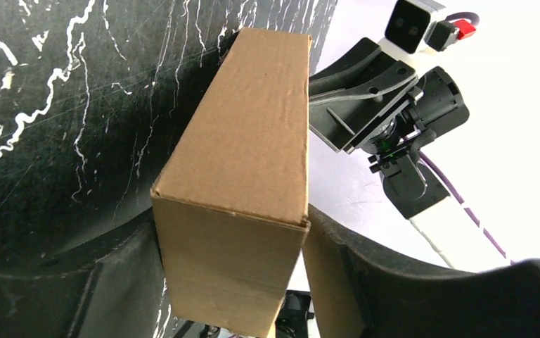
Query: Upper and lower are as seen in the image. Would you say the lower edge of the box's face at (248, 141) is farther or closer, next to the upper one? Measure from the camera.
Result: closer
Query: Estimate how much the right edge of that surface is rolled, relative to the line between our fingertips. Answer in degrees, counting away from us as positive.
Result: 4
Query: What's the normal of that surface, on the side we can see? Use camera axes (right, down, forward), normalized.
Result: [0.15, -0.74, -0.66]
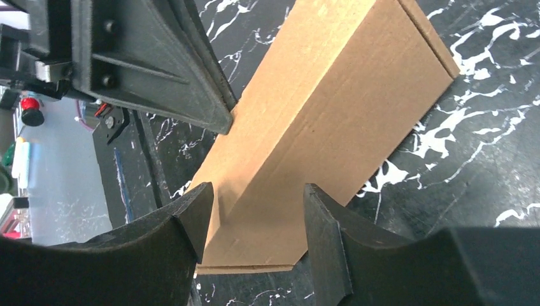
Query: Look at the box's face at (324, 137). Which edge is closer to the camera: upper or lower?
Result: the upper edge
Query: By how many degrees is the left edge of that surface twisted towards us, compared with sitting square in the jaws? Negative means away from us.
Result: 25
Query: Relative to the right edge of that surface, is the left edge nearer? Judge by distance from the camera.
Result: yes
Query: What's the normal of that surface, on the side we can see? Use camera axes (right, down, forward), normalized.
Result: [0.44, 0.58, -0.69]
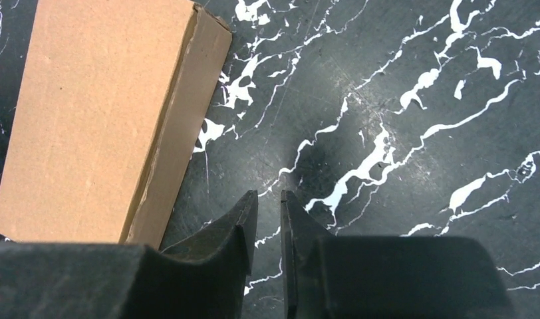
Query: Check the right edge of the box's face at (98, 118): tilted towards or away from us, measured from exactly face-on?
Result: towards us
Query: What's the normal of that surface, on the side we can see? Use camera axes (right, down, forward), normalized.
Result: [-0.23, 0.13, -0.96]
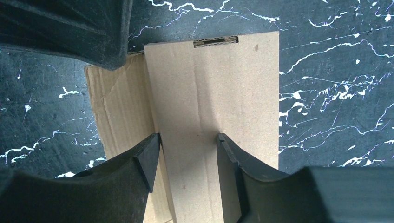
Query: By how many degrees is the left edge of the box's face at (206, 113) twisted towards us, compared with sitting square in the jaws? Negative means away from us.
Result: 10
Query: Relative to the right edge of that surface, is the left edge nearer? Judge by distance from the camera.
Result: yes
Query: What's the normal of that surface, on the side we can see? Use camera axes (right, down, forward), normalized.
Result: [0.19, 0.28, -0.94]
